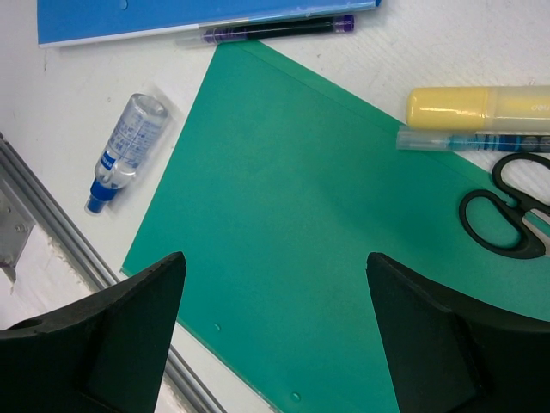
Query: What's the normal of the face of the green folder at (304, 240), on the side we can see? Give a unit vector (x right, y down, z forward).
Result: x=-0.42, y=0.14, z=-0.90
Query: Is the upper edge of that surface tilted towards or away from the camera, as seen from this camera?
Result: towards the camera
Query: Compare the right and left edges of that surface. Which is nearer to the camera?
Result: the right edge
